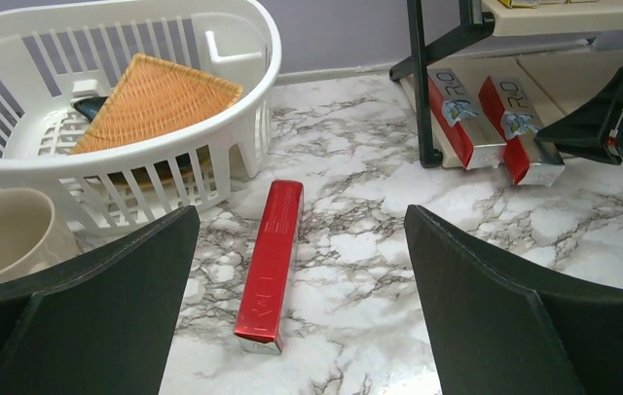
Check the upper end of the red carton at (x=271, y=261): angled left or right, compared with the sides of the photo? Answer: Right
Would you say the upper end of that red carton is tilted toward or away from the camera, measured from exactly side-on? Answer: Away from the camera
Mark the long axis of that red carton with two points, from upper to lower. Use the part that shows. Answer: (x=287, y=180) and (x=252, y=352)
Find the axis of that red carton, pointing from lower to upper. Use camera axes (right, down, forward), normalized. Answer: [0.12, -0.79, 0.60]
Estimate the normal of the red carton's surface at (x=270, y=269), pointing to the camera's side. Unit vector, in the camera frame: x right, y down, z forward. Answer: [0.02, -0.60, -0.80]
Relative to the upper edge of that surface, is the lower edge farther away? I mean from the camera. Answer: No
